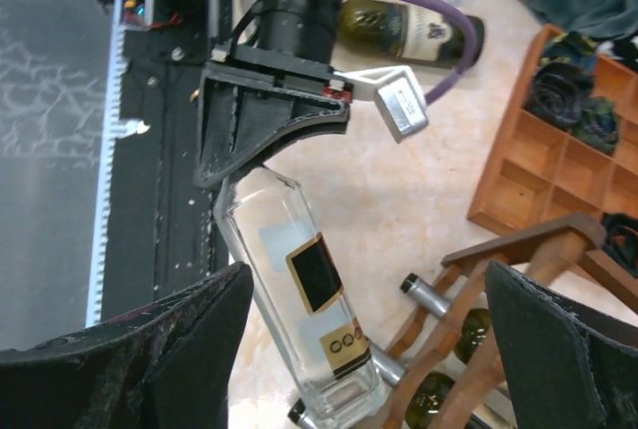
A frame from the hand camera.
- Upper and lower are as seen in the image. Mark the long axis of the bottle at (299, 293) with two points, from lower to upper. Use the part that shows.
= (358, 422) and (245, 171)
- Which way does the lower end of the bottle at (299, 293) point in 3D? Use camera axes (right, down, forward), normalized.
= (0.39, 0.92, 0.07)
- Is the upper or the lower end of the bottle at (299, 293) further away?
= Lower.
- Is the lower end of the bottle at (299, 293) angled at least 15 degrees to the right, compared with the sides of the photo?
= Yes.
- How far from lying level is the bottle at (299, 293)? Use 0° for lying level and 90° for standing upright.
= 14 degrees.
